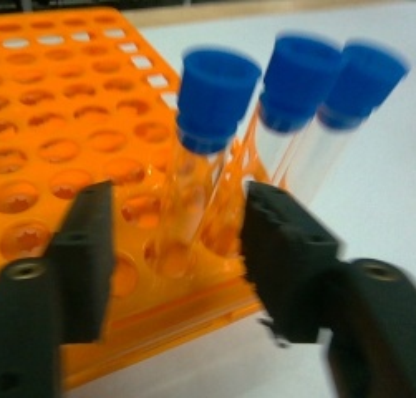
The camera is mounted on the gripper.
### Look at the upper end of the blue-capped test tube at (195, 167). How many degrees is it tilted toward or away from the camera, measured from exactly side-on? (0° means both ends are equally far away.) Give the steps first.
Ends: upper (225, 50); lower (167, 276)
Axis, lower to upper (right, down, forward): x=0.20, y=-0.63, z=-0.75
Result: 50 degrees toward the camera.

